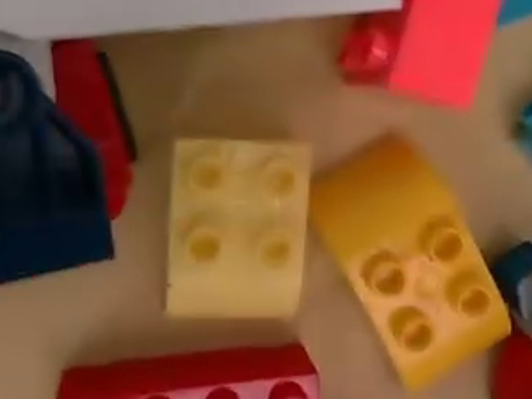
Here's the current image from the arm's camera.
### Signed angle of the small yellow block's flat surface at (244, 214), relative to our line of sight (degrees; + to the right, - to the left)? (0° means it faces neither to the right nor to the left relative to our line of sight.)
7

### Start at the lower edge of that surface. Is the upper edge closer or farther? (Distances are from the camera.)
Closer

